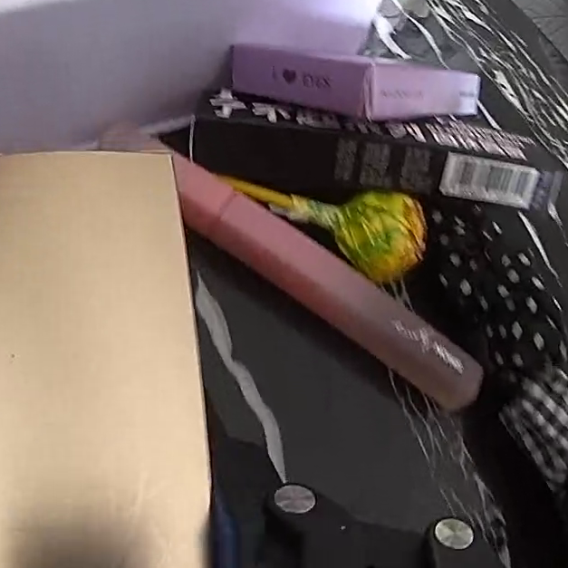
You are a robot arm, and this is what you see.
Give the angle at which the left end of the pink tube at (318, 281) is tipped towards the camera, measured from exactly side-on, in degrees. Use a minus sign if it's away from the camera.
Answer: 8
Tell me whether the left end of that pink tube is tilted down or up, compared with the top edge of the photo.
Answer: Up
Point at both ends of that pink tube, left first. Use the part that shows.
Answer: (155, 170) and (473, 399)
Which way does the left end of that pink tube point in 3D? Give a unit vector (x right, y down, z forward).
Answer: x=-0.82, y=-0.57, z=-0.07
